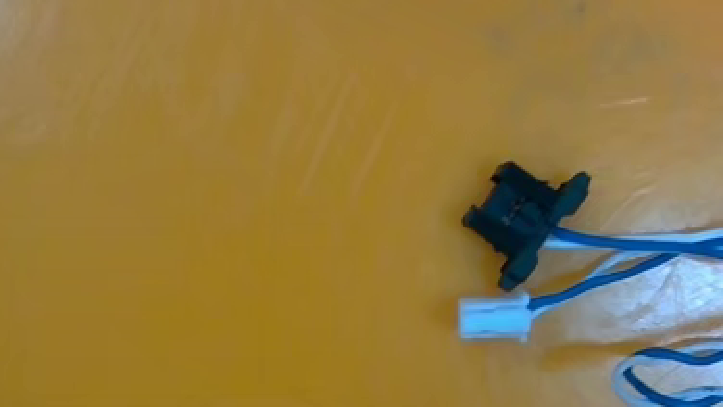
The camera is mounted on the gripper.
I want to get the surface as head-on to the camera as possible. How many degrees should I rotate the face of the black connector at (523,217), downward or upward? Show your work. Normal (right, down, forward): (0.03, -0.10, -0.99)
Result: Turn it down by 4°
